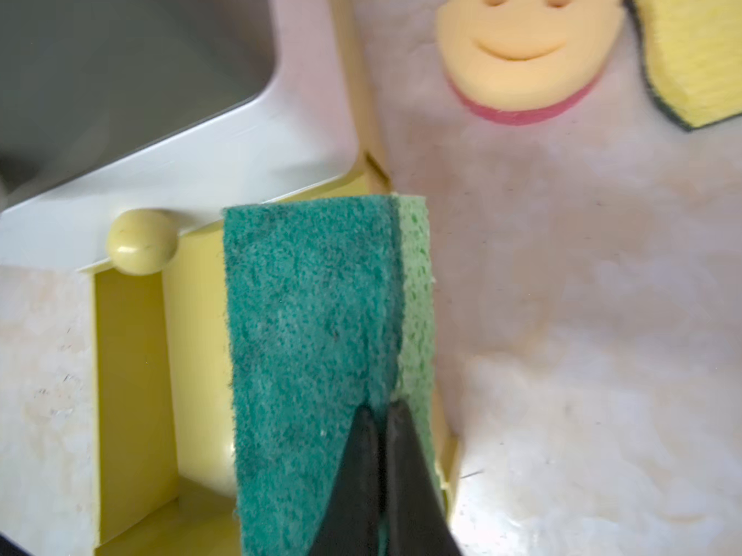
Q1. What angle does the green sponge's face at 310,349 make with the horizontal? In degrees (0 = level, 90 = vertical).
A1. 17°

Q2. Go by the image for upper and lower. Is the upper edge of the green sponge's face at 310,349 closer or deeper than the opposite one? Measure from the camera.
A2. Closer

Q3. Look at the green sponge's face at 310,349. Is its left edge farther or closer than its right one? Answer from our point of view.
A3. Farther

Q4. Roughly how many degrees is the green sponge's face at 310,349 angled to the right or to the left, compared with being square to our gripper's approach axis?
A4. 34° left

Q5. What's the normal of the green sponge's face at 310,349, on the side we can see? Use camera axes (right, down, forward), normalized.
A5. (-0.53, 0.08, -0.85)

